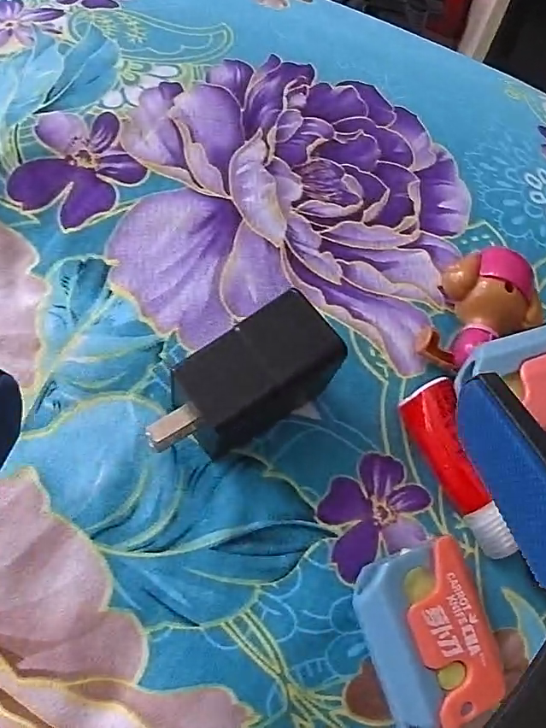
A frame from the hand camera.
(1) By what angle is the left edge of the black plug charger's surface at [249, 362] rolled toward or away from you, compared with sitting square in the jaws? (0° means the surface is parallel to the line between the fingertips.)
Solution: 0 deg.
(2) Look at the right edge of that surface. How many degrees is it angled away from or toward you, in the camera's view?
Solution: 3 deg away.
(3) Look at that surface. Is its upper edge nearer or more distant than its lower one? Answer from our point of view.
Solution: More distant.
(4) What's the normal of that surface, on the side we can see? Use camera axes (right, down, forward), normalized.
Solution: x=0.08, y=-0.40, z=-0.91
